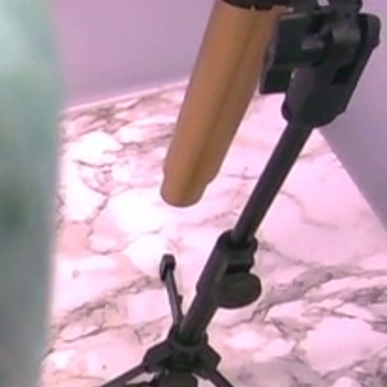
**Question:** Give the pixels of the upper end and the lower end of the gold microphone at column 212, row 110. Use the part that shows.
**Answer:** column 249, row 1 and column 180, row 206

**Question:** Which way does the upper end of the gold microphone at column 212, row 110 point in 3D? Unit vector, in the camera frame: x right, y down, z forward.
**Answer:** [0.16, -0.63, -0.76]

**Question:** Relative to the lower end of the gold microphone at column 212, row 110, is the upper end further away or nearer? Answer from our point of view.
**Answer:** Nearer

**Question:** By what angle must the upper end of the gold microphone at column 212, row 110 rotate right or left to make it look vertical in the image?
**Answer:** Turn it left by 19°

